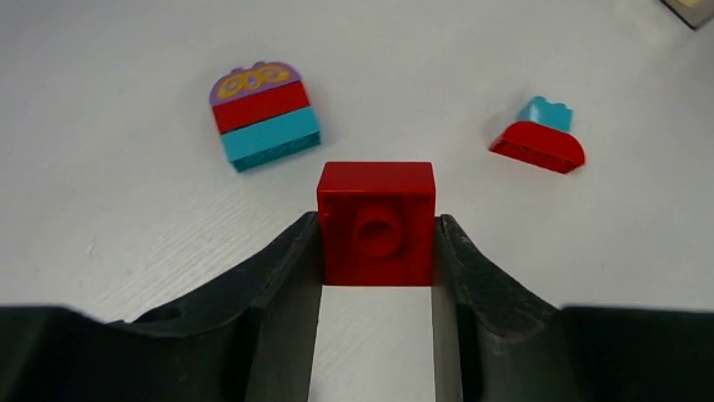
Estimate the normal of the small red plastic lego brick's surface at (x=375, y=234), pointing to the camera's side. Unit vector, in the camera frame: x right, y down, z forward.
(-0.09, 0.49, -0.87)
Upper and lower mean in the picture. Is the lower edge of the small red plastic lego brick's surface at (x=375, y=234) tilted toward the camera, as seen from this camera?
No.
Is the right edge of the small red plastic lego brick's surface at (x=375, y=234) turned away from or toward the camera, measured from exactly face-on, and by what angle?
4 degrees toward the camera.
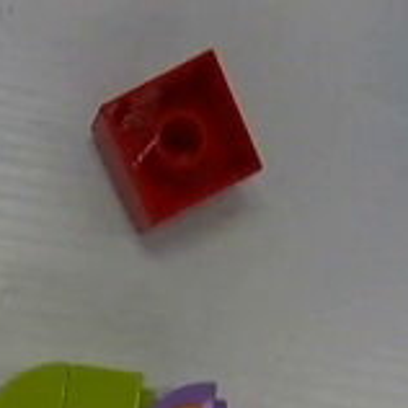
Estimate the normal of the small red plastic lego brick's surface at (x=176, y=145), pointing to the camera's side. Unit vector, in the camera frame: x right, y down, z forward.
(0.23, -0.11, -0.97)
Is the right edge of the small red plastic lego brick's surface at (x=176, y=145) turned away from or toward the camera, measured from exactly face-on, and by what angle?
12 degrees away from the camera.
